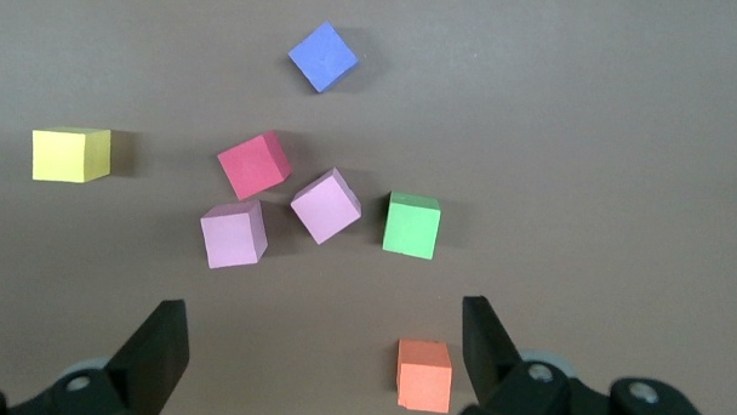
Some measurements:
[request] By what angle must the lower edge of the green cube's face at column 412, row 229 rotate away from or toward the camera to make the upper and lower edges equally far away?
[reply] Turn it toward the camera by 18 degrees
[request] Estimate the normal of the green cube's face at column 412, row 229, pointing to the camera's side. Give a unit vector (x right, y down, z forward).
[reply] (-0.07, 0.26, -0.96)
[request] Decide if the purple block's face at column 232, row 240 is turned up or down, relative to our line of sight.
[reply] Down
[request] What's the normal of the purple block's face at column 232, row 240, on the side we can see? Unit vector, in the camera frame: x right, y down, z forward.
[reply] (-0.03, 0.23, -0.97)
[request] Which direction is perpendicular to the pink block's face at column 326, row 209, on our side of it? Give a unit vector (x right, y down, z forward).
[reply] (0.03, 0.27, -0.96)
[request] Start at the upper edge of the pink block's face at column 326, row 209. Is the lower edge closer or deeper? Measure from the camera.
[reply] Deeper
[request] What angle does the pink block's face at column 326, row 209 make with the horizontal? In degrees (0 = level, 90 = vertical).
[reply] 3 degrees
